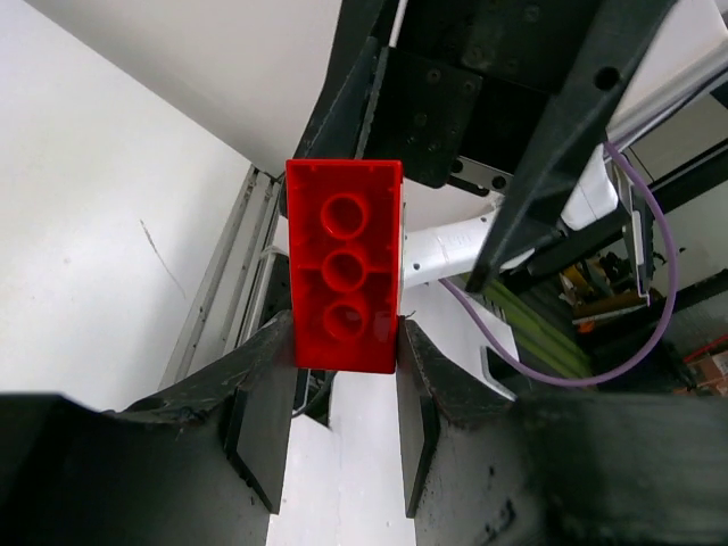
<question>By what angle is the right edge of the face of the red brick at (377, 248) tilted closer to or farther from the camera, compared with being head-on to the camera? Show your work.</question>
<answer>Normal (right, down, forward): [-0.12, 0.24, -0.96]
Result: 6° closer</answer>
